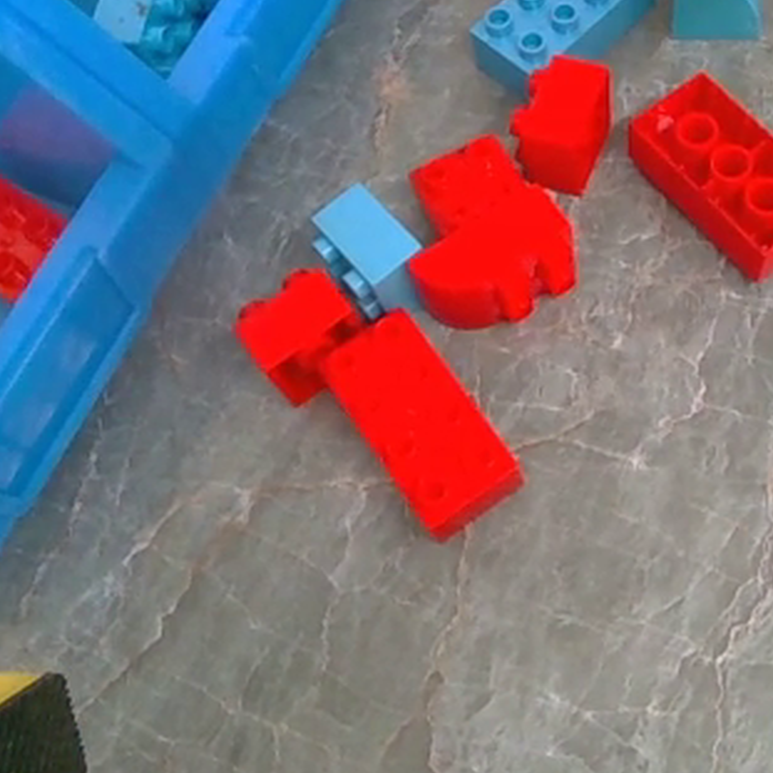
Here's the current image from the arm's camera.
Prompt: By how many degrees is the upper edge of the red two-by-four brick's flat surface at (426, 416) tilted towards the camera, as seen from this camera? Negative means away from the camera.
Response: -18

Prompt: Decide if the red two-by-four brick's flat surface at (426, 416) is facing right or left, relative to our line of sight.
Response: left

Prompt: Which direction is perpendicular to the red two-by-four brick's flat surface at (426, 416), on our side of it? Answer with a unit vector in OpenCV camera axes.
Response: (-0.17, -0.33, -0.93)

